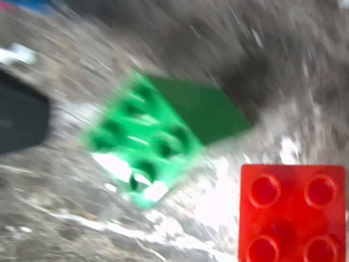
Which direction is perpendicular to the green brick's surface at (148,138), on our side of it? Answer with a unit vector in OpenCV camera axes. (-0.40, 0.12, -0.91)
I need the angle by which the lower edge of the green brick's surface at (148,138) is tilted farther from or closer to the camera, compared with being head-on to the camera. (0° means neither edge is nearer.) farther from the camera by 9 degrees
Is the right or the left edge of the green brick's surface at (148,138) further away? the left edge
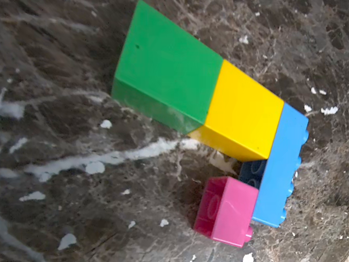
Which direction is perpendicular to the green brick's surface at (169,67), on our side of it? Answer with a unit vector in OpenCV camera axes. (0.22, -0.14, -0.96)
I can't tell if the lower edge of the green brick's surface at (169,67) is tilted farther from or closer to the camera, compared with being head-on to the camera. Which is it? closer to the camera
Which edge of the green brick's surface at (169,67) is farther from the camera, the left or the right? the right edge
